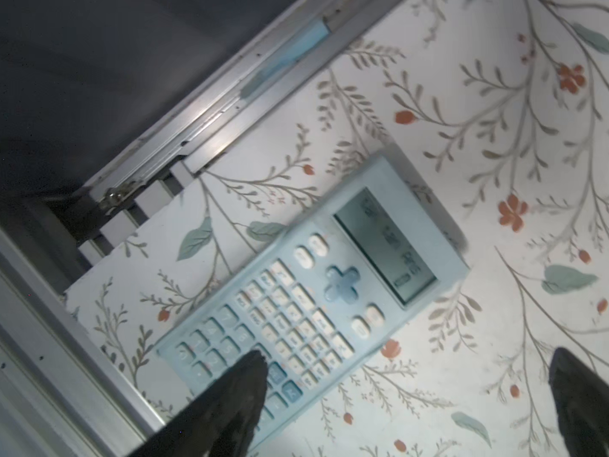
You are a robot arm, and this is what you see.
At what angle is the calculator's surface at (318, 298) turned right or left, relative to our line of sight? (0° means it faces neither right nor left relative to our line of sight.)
Left by 15 degrees.
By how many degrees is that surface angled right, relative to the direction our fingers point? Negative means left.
1
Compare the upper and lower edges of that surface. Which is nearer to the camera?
Upper.
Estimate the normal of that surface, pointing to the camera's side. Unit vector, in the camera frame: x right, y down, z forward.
x=-0.30, y=0.16, z=-0.94
